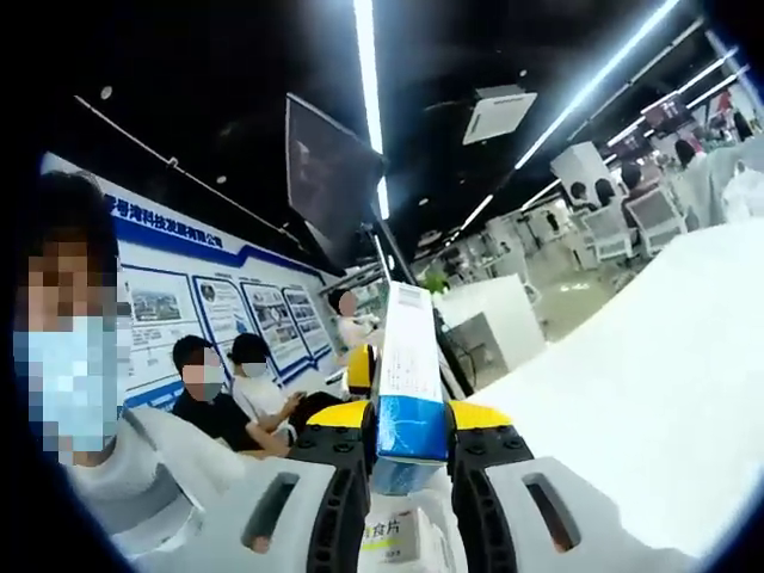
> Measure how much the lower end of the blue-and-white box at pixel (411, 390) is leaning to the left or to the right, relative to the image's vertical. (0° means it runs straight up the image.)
0 deg
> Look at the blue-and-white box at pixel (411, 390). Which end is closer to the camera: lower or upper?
lower
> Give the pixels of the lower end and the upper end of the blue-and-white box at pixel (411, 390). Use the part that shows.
(412, 495) and (411, 283)
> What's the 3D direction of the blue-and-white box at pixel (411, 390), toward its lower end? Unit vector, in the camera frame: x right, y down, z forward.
x=-0.10, y=0.45, z=-0.89
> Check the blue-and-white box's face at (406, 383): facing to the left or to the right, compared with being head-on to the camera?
right
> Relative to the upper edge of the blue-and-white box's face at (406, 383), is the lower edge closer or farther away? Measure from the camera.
closer
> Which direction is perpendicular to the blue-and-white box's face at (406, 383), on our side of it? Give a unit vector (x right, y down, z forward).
x=0.11, y=-0.89, z=-0.44
